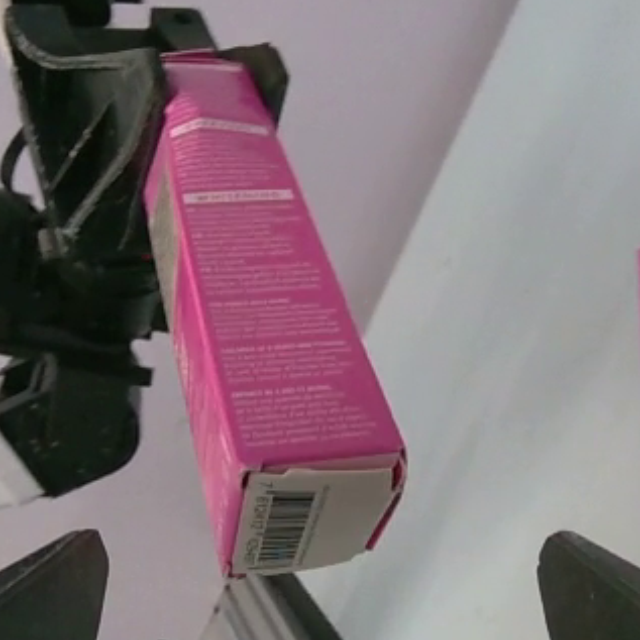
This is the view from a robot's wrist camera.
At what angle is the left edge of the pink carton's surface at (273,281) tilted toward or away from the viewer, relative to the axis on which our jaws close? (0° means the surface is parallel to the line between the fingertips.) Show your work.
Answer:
Normal (right, down, forward): (0.11, -0.72, -0.69)
Line between the fingertips: (1.00, -0.01, -0.02)
Result: toward by 7 deg
